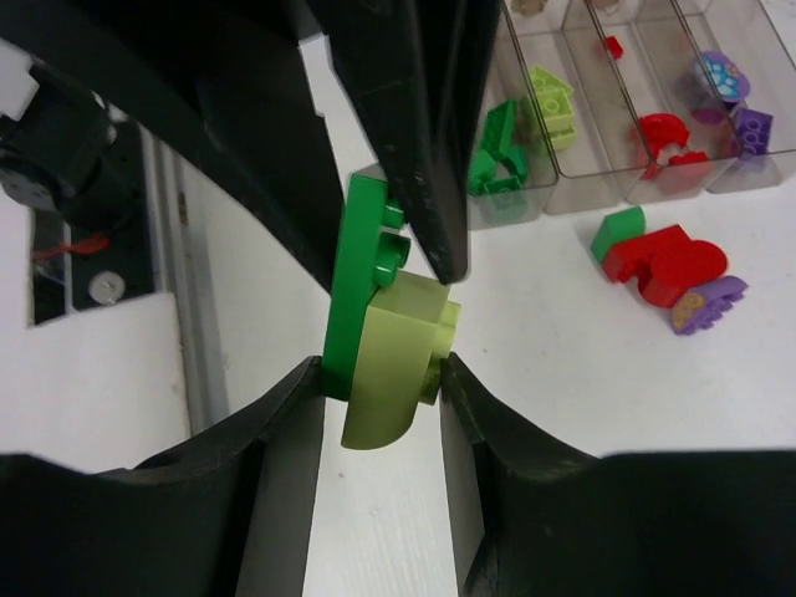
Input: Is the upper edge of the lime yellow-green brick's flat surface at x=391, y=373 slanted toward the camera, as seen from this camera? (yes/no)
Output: yes
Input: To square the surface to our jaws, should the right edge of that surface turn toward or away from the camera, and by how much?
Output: turn it away from the camera by 8°
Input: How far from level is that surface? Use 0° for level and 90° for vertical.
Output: 40°
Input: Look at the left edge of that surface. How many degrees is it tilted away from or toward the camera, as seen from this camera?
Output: away from the camera by 10°
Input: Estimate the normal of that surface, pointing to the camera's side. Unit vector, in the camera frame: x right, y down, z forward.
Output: [-0.14, 0.33, -0.93]
